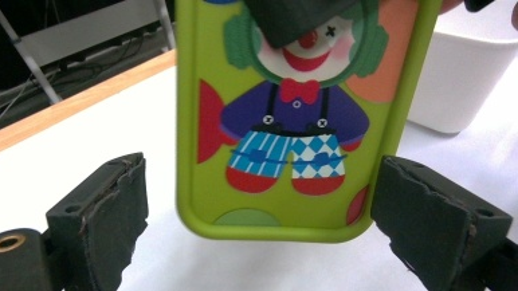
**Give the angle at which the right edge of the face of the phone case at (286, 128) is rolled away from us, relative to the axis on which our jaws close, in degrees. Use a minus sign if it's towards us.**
4

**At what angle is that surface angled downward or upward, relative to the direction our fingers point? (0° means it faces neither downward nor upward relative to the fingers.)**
4° downward

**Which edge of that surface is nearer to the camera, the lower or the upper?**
The upper edge

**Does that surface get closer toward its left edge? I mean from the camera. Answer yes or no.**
Yes

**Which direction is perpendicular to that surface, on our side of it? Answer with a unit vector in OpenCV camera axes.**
[0.14, 0.32, -0.94]

